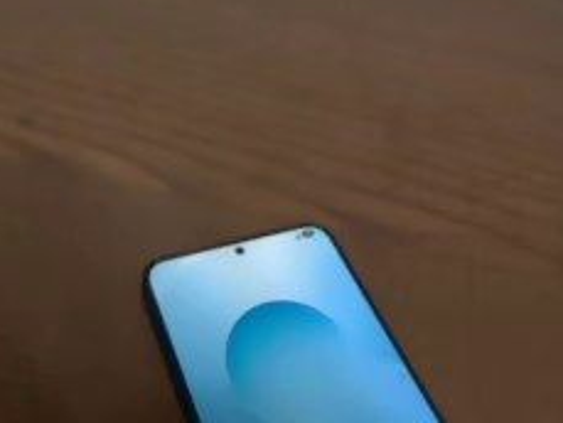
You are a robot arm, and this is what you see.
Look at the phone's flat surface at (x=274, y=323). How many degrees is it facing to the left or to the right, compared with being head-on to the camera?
14 degrees right
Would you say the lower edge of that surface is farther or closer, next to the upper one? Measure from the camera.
closer
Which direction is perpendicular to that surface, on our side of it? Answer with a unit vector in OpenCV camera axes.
(0.20, -0.64, -0.74)
